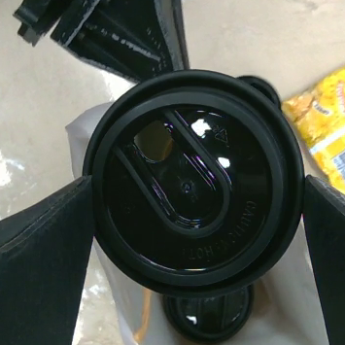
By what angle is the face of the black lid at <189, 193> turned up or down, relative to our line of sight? 11° down.
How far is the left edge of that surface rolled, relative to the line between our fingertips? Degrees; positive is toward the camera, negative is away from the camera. -7
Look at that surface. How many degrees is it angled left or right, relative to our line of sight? 10° left.
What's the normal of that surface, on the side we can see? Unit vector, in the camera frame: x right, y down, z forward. (-0.20, 0.14, -0.97)
